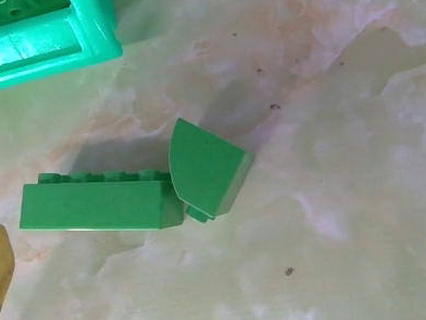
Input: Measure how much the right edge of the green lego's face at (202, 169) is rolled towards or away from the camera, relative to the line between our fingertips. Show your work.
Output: Normal (right, down, forward): x=-0.19, y=-0.08, z=-0.98
Line between the fingertips: x=1.00, y=-0.02, z=-0.02
Result: Towards by 10°.
